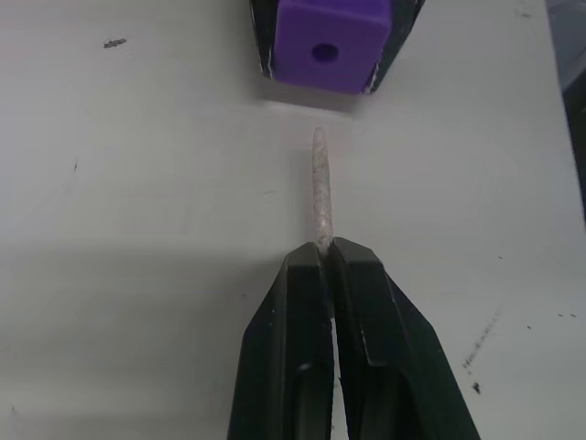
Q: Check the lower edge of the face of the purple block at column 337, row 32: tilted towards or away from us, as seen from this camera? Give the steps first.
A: Normal (right, down, forward): [-0.09, 0.87, -0.48]
Result: away from us
